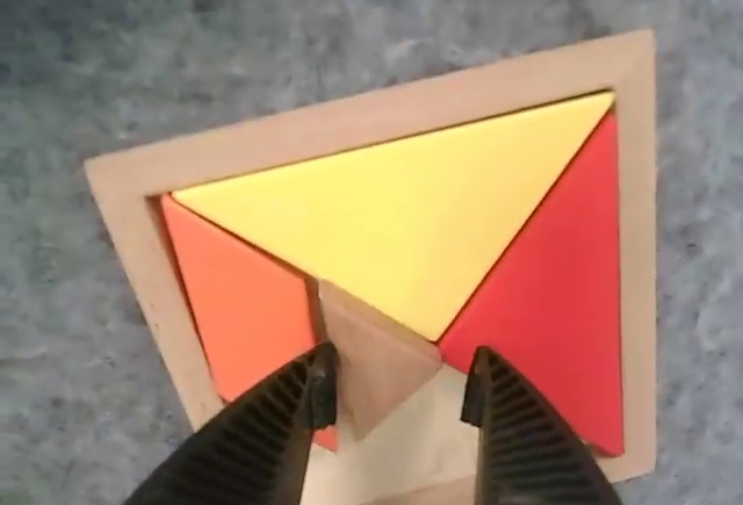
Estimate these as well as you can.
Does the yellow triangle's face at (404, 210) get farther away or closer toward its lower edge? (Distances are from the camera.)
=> farther away
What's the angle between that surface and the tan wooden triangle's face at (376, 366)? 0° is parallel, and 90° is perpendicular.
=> 15°
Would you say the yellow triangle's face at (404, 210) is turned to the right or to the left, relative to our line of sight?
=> right
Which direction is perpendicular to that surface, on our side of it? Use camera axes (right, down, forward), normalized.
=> [0.18, 0.32, -0.93]
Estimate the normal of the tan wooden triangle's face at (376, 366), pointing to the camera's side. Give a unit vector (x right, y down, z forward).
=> [-0.05, 0.44, -0.89]
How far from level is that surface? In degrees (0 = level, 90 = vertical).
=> 16°
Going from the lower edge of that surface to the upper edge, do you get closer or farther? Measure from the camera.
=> closer
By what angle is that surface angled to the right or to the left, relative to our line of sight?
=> 3° left
